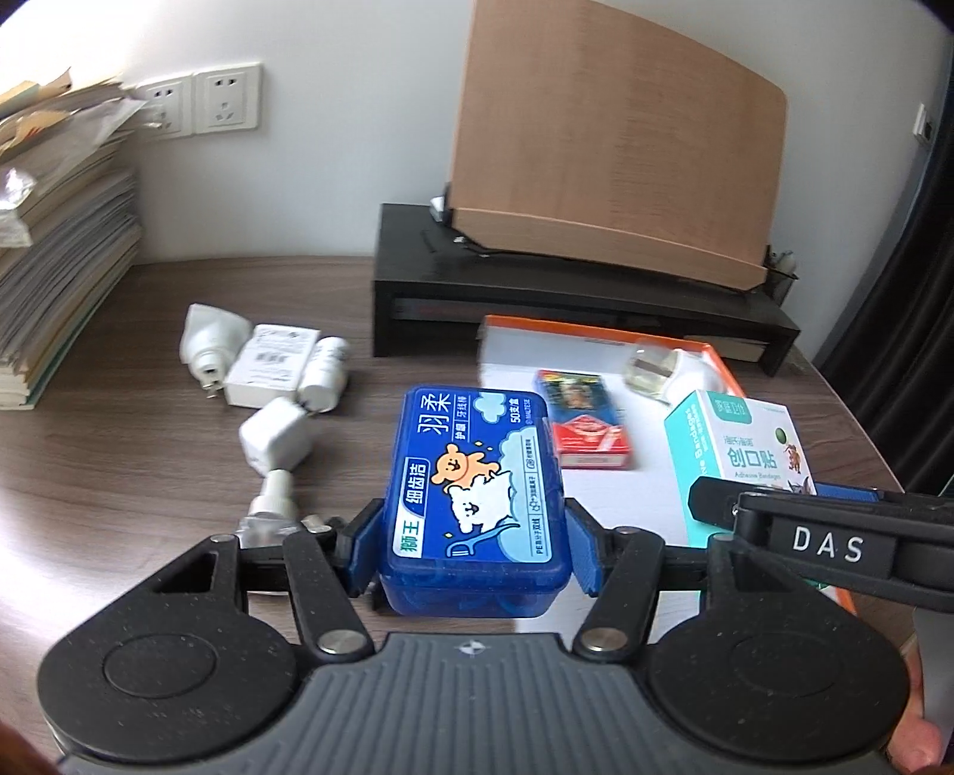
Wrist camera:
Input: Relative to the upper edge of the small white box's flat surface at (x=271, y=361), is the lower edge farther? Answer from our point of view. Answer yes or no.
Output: No.
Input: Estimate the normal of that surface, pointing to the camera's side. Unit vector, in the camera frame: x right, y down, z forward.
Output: [0.18, -0.74, -0.65]
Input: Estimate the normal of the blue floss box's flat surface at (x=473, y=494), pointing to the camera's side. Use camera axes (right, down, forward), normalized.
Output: [0.08, -0.76, -0.64]
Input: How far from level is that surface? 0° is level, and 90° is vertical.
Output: 4°.
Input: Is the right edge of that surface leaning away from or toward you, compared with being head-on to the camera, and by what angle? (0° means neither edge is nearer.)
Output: Away from me by 5°.
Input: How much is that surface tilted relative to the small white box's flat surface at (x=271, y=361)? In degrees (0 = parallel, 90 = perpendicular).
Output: 6°.
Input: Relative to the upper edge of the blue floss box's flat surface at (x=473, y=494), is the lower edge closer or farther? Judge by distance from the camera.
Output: Closer.
